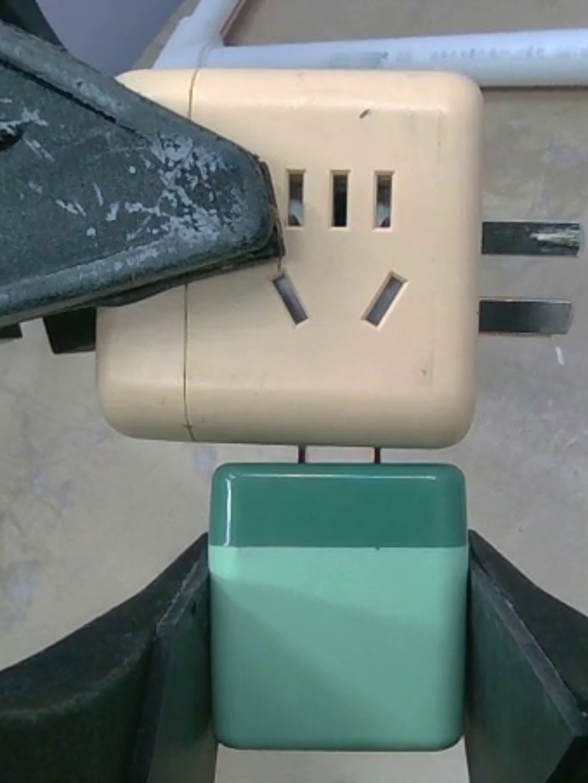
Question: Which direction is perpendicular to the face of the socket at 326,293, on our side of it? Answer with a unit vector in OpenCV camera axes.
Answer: x=-0.09, y=-0.06, z=-0.99

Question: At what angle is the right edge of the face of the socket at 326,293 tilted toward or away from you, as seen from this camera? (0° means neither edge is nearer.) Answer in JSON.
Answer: {"direction": "toward", "degrees": 2}

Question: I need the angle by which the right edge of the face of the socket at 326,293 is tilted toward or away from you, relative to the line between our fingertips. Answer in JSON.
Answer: {"direction": "toward", "degrees": 1}

